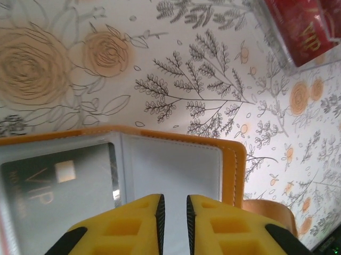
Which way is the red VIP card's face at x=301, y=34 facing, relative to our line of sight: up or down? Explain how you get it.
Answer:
Normal (right, down, forward): (-0.05, 0.69, -0.72)
Result: down
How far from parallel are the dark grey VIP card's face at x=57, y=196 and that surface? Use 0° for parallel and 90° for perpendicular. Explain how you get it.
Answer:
Normal (right, down, forward): (0.62, 0.13, -0.78)
Other normal: (-0.05, 0.69, -0.72)
Result: 52 degrees
